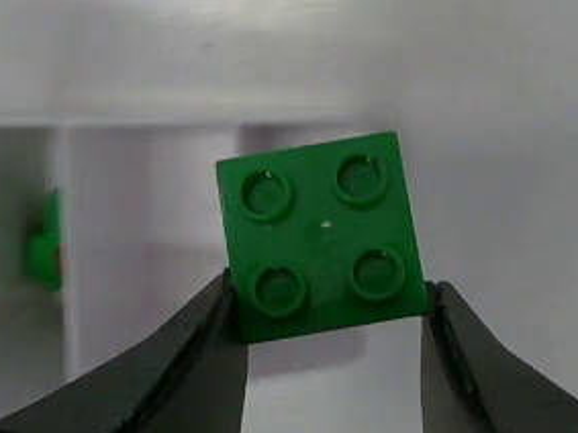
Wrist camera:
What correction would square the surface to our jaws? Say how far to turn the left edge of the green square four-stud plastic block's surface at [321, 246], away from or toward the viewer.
Turn it 1 deg away from the viewer
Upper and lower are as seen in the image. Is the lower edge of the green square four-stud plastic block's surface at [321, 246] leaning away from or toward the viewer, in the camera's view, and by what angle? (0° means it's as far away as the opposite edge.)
3 deg toward the viewer
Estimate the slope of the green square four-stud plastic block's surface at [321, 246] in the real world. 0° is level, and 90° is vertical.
16 deg
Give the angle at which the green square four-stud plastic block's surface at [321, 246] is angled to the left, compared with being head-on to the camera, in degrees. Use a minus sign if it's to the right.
3
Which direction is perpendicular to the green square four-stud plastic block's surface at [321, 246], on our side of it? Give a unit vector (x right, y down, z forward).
(-0.09, -0.09, -0.99)
